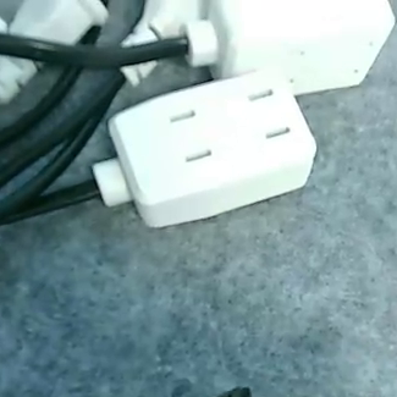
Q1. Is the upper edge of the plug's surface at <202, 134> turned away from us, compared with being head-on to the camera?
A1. yes

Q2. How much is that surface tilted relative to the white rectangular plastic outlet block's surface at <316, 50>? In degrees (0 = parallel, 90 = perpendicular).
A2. 79°

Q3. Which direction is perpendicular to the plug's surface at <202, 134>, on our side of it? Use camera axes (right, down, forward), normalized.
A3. x=0.03, y=-0.35, z=-0.94

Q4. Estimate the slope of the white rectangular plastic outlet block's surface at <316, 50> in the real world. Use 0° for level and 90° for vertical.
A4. 82°

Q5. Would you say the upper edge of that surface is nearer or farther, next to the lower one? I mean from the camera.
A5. nearer

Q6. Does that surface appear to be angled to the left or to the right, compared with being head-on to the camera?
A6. right

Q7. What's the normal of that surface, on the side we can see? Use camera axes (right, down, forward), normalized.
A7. x=0.31, y=0.81, z=-0.50

